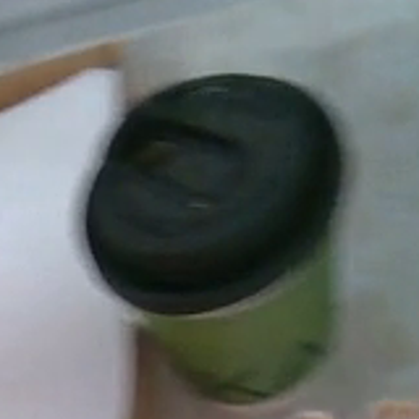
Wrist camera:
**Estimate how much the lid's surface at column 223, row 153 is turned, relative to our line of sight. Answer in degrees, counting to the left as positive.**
19

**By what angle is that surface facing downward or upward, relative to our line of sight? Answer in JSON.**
{"direction": "up", "degrees": 38}

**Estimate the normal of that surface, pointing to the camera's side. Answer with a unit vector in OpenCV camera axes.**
[-0.27, -0.56, -0.79]

